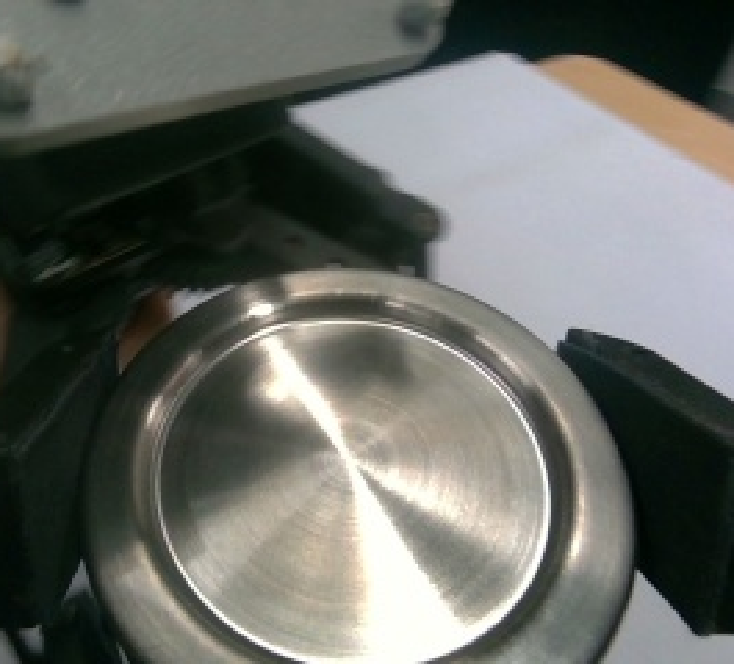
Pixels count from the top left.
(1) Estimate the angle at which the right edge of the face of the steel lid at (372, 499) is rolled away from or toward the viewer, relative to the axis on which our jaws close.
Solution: toward by 2°
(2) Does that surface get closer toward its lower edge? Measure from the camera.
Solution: yep
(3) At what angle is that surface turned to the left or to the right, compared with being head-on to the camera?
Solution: right by 7°
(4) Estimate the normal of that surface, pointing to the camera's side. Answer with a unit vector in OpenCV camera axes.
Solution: x=0.10, y=-0.51, z=-0.85
